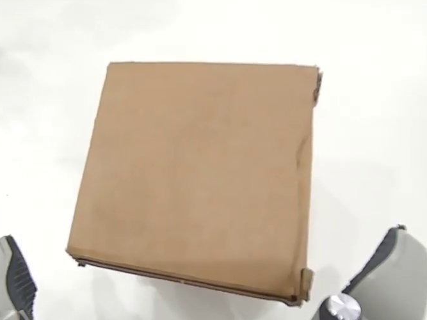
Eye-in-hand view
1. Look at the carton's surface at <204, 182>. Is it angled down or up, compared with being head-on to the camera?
Up.
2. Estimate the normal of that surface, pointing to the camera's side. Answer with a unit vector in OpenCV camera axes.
(-0.08, -0.36, -0.93)
